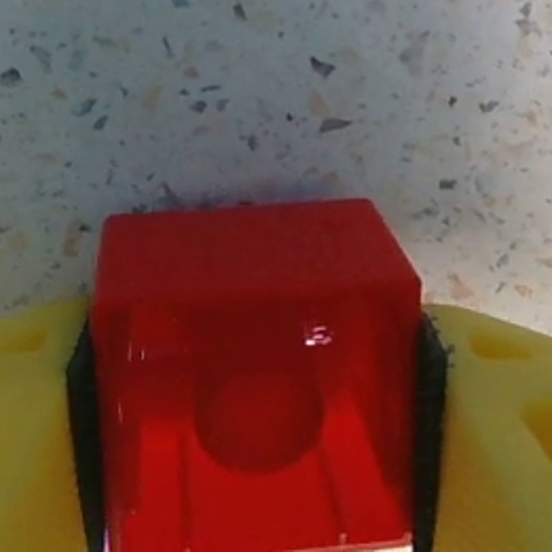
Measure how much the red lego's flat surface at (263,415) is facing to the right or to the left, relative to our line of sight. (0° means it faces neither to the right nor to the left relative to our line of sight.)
to the right by 8°

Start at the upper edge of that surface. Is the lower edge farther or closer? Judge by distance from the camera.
farther

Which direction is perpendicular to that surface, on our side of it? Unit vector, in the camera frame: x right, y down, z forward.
[0.15, 0.28, -0.95]

